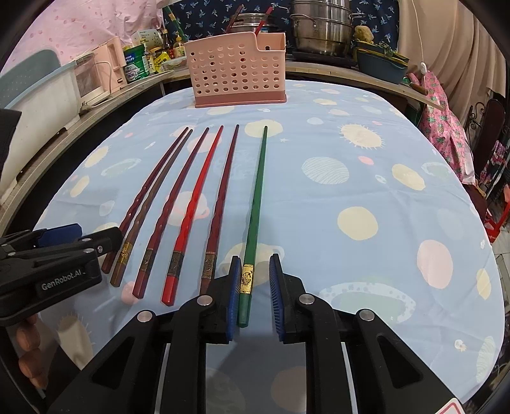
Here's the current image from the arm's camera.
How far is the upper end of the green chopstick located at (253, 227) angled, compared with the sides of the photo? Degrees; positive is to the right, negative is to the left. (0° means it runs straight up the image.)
7
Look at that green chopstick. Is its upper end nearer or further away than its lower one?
further away
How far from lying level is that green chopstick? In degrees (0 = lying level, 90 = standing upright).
1°
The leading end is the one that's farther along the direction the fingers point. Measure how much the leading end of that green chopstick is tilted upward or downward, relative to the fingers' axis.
up by 35°
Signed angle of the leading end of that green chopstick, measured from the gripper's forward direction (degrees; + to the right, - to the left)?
6
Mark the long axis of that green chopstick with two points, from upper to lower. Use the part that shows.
(266, 126) and (241, 327)
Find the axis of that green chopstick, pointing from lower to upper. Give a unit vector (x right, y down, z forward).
[0.10, -0.74, 0.67]
